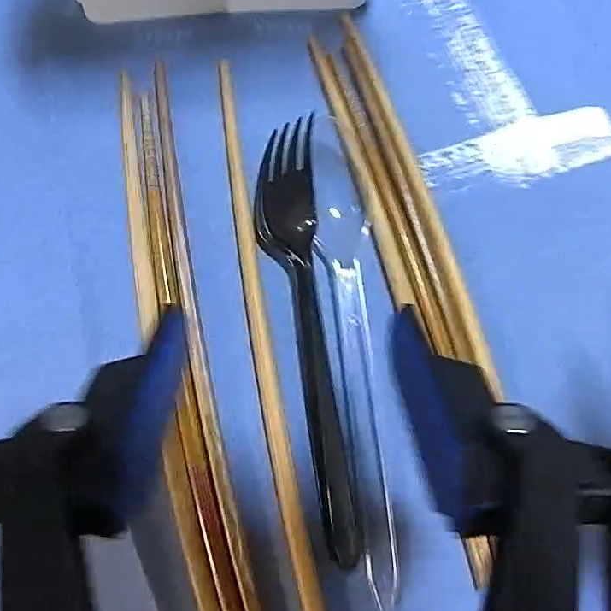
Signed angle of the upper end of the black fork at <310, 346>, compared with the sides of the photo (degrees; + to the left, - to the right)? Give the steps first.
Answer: Ends: upper <271, 120>; lower <350, 569>
Result: 10
